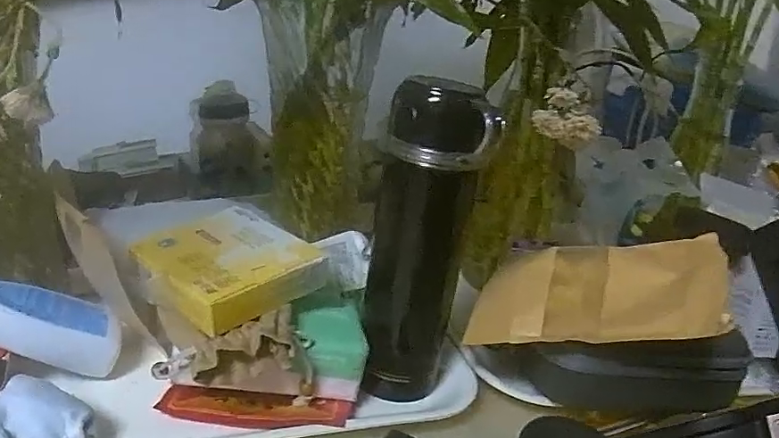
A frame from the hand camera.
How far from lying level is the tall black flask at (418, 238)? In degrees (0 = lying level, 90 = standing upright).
89°

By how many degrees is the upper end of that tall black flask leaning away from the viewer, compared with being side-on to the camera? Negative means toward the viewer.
-25

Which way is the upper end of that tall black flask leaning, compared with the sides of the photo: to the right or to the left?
to the right

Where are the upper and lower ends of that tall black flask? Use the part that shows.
(442, 78) and (392, 400)

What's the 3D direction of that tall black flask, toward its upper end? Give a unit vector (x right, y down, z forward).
[0.12, -0.92, -0.37]

